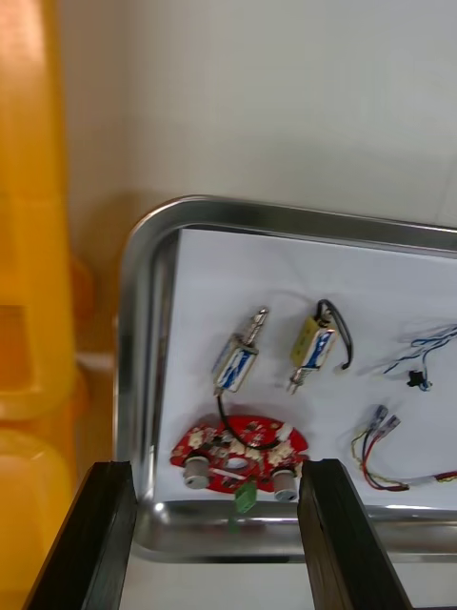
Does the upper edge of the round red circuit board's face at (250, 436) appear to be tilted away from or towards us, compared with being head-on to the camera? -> Towards.
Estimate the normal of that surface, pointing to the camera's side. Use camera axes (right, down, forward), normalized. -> (0.03, 0.57, -0.82)
